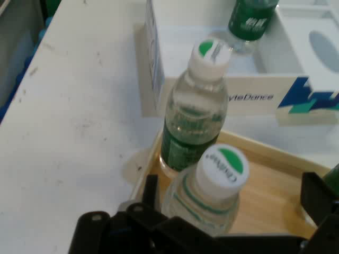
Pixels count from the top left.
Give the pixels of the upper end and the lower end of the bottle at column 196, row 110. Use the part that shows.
column 220, row 40 and column 172, row 178
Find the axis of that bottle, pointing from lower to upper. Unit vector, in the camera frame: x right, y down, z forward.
(0.19, -0.68, -0.71)
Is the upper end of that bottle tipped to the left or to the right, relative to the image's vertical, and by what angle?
To the right by 19 degrees
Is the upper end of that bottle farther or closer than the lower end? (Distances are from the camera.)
Closer
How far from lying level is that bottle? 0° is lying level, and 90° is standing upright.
81 degrees
